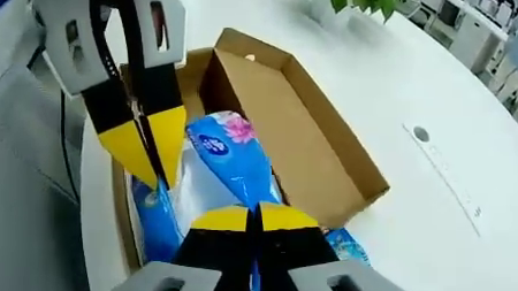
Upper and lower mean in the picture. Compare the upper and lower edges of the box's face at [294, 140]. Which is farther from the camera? the upper edge
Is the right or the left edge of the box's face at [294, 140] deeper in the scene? the right edge
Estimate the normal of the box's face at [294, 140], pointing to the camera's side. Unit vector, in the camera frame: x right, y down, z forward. (0.56, -0.61, -0.56)
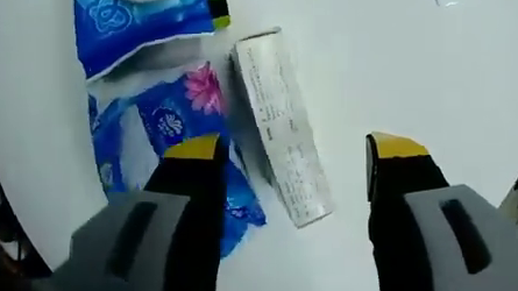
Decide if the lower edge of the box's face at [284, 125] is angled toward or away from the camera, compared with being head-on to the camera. away from the camera
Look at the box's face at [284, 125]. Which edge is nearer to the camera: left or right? the left edge
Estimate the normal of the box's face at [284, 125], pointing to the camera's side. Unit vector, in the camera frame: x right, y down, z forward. (0.21, 0.25, -0.94)
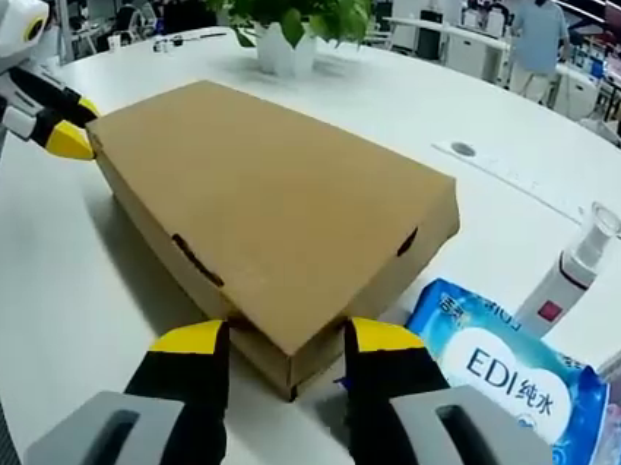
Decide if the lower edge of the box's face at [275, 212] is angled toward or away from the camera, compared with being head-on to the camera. toward the camera
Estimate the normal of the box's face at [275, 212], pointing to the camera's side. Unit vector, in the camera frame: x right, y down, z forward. (0.04, -0.71, -0.70)
